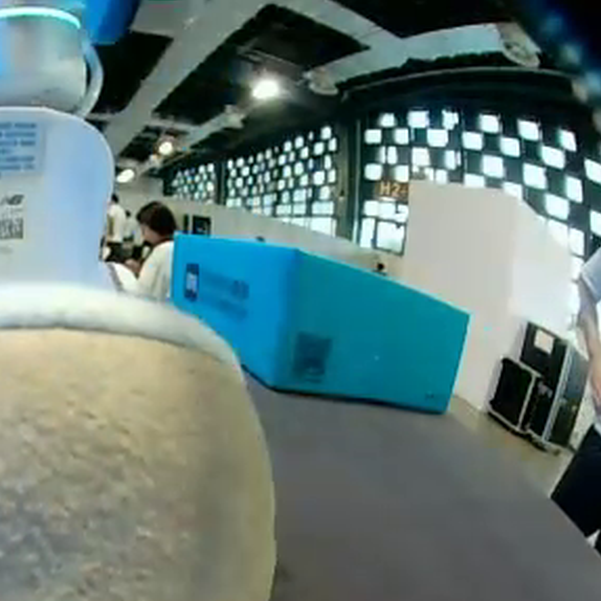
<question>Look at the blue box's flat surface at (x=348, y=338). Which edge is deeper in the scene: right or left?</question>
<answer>Right.</answer>
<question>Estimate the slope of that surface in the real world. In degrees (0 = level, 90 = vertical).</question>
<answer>90 degrees.</answer>
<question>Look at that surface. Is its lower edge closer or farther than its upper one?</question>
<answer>Farther.</answer>
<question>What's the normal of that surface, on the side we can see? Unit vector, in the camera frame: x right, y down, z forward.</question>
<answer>[0.53, 0.18, -0.83]</answer>
